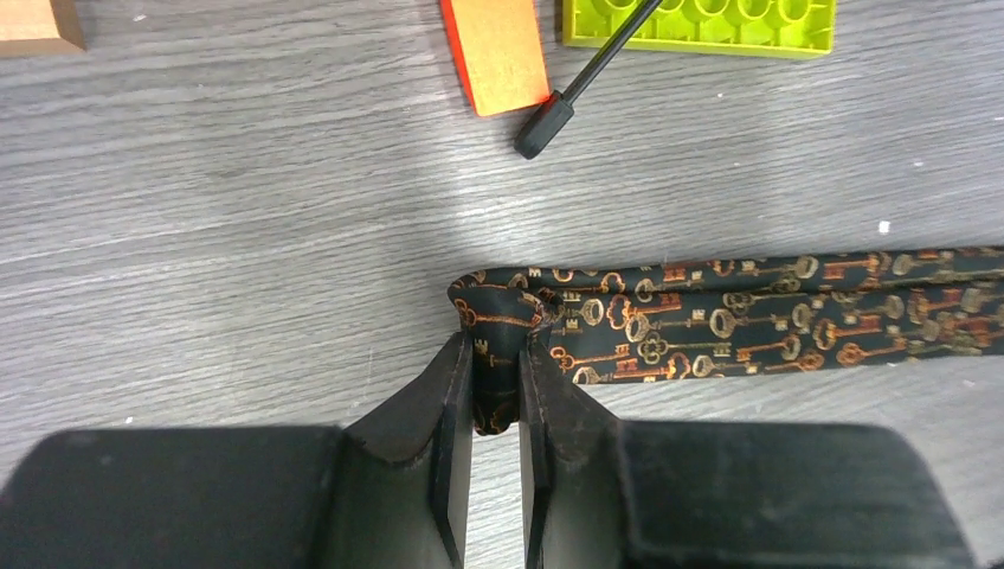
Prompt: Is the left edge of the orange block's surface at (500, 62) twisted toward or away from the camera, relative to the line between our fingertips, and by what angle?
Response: 13° toward the camera

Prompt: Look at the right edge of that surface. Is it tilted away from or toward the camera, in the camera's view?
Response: away from the camera

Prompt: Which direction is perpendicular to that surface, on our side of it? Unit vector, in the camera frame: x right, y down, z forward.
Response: [0.23, 0.30, -0.93]

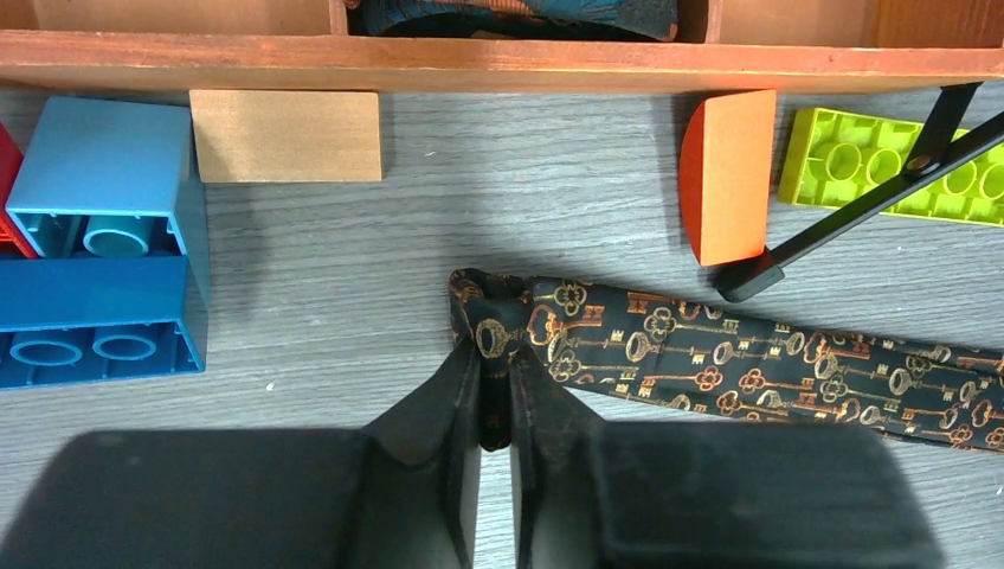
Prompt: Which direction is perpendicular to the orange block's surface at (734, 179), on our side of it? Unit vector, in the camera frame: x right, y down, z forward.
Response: [0.13, 0.39, -0.91]

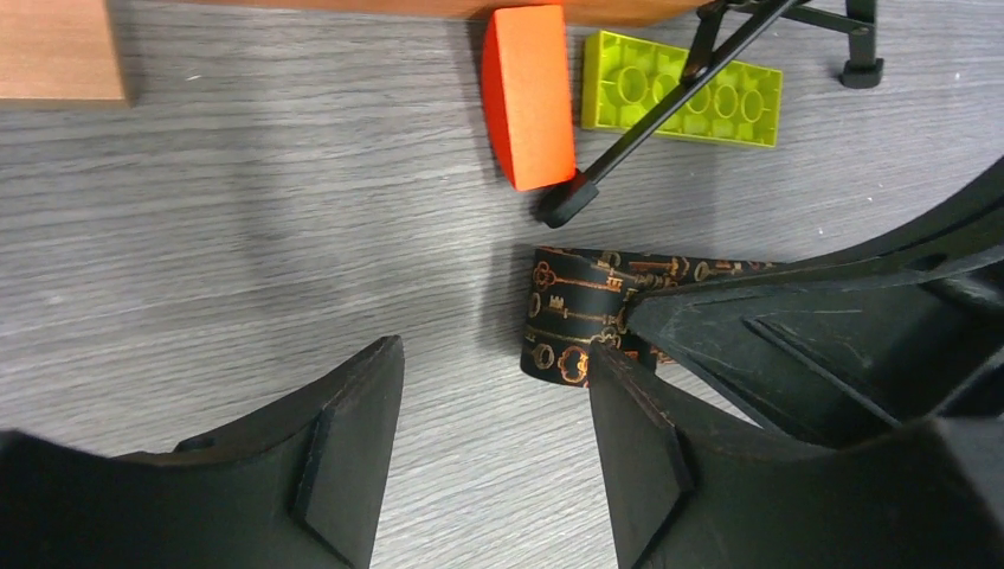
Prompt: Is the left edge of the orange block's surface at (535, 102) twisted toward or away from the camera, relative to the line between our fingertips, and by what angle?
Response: 27° toward the camera

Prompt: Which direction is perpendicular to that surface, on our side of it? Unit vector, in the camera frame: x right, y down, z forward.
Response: [0.45, 0.28, -0.85]

